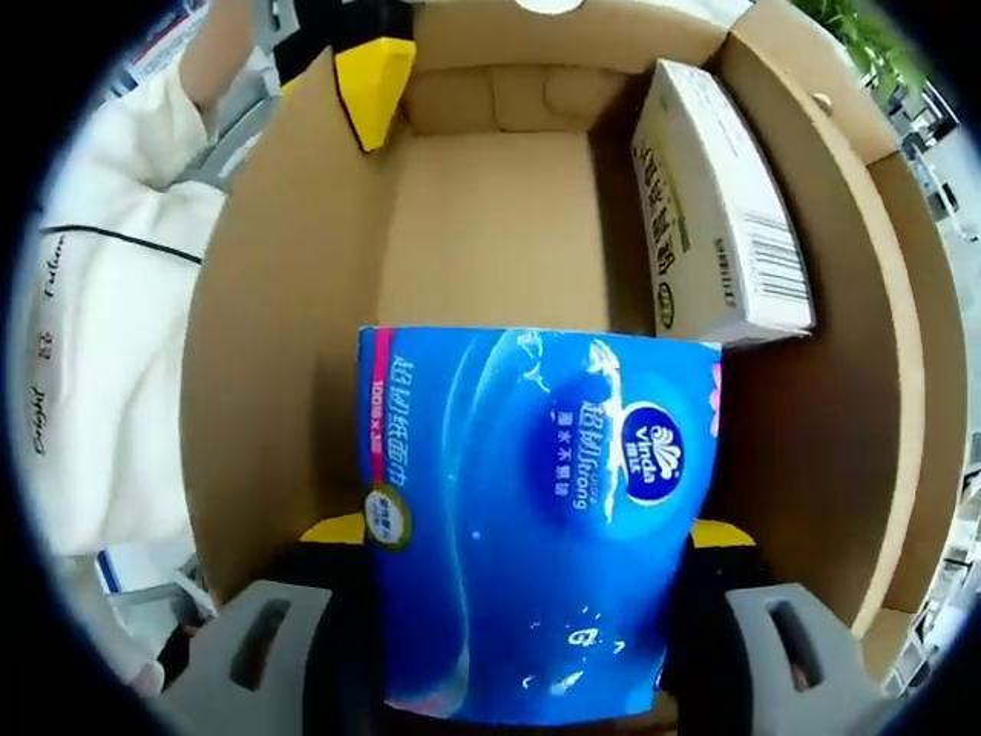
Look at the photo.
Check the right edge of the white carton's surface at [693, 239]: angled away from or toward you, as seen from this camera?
toward
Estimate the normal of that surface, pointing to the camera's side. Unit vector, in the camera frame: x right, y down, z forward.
(-0.99, -0.01, 0.11)
